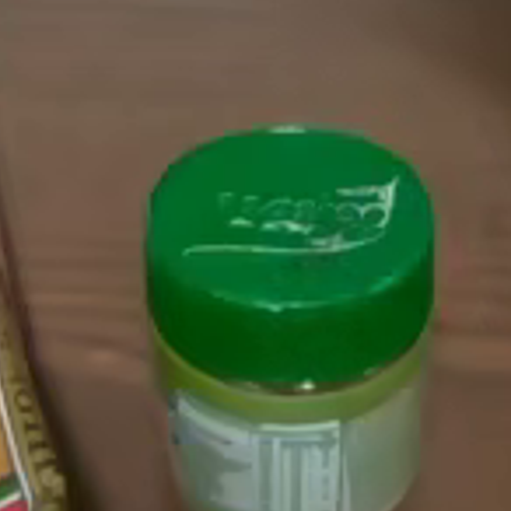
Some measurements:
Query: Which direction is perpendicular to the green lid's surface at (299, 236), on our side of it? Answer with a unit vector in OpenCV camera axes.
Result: [0.00, -0.68, -0.73]
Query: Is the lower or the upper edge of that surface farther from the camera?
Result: The upper edge
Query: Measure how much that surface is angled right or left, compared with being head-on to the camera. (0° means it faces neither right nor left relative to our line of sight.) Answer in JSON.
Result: {"direction": "right", "degrees": 2}
